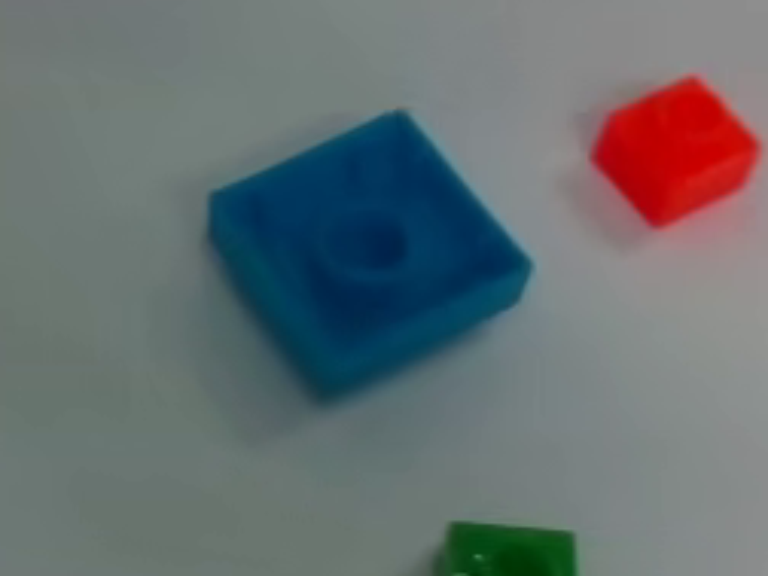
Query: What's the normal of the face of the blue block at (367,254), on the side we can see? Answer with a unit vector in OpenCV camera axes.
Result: [0.15, -0.55, -0.82]
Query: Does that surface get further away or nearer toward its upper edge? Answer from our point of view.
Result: further away
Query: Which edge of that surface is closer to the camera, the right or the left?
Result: the left edge
